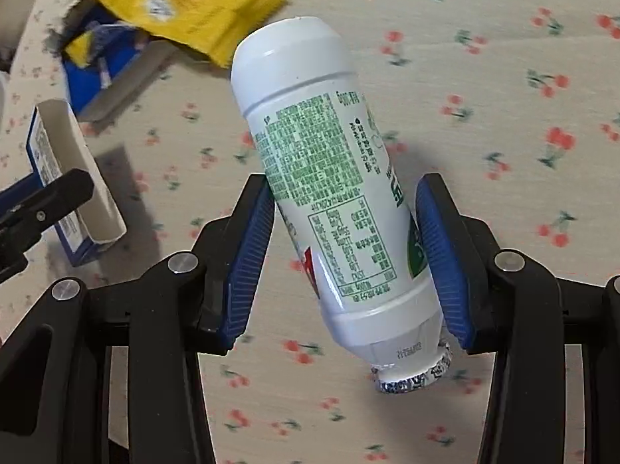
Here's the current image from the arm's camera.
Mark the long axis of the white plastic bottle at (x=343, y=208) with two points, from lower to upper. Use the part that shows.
(x=418, y=388) and (x=274, y=23)
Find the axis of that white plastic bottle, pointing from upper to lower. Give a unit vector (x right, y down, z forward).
(0.35, 0.93, 0.10)
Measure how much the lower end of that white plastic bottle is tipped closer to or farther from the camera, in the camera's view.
5 degrees farther.
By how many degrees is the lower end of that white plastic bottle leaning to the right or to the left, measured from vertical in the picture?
22 degrees right.
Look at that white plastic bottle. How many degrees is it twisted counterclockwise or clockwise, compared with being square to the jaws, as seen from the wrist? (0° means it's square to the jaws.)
24 degrees CCW.
